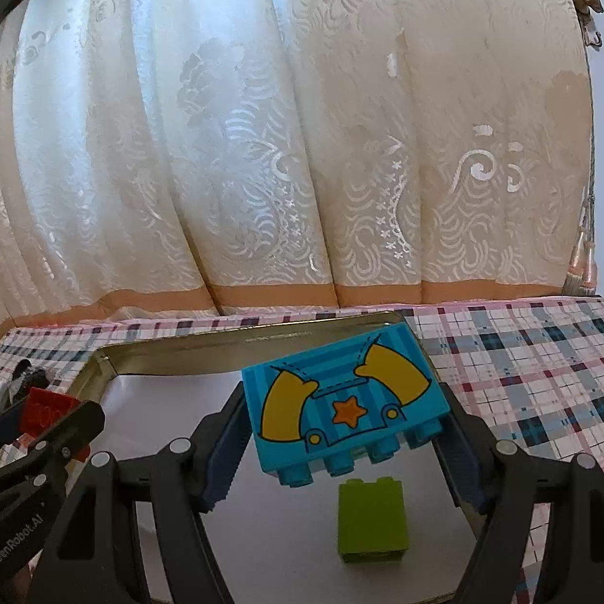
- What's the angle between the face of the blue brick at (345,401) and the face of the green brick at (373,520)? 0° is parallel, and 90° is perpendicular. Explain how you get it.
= Normal (right, down, forward): [-0.15, -0.64, -0.76]
Other normal: [-0.16, -0.85, -0.50]
Result: 19°
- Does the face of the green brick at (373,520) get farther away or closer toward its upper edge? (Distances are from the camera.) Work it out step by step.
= Normal (right, down, forward): [-0.16, -0.85, -0.50]
Result: Farther away
